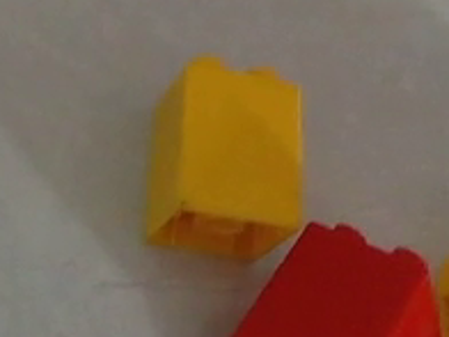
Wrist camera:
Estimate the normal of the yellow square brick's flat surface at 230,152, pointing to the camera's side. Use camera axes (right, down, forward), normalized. x=0.33, y=-0.32, z=-0.89
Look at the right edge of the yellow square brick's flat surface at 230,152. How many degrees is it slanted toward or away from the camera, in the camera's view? Away by 21 degrees.
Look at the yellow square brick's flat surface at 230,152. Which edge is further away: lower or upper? Upper.
